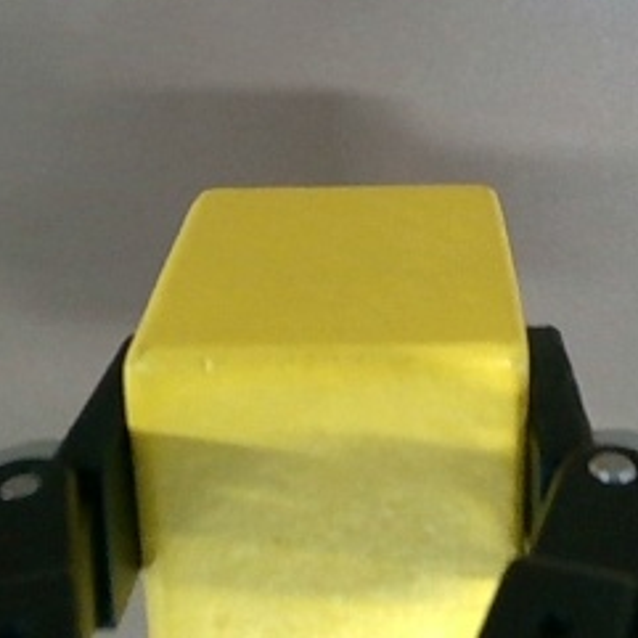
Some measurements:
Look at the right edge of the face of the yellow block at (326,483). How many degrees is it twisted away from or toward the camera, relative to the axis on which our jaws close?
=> Away by 1 degree
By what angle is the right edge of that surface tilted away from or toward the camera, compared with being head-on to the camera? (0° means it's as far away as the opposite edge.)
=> Toward by 3 degrees
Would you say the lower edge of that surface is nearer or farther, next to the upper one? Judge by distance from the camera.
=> Farther
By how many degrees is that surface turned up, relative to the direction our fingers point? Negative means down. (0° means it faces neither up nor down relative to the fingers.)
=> -3
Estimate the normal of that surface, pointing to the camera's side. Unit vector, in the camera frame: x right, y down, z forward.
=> [-0.05, 0.45, -0.89]
